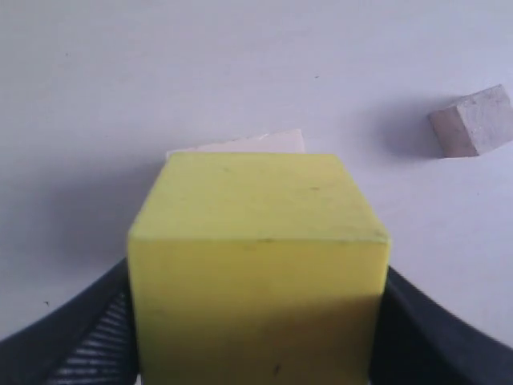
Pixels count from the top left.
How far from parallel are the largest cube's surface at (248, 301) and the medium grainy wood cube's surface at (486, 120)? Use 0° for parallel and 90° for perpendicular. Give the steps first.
Normal (right, down, forward): (0.04, 0.42, -0.91)
Other normal: (0.07, 0.00, -1.00)
Result: 25 deg
